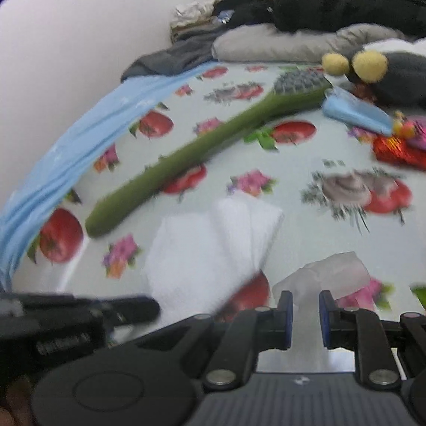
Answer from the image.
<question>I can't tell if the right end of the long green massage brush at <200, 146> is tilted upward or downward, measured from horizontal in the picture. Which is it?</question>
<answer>up</answer>
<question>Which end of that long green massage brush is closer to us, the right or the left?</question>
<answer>left</answer>
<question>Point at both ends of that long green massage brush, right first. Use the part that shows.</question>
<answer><327, 78> and <87, 233></answer>
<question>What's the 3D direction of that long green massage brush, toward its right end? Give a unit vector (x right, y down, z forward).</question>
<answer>[0.77, -0.60, 0.22]</answer>
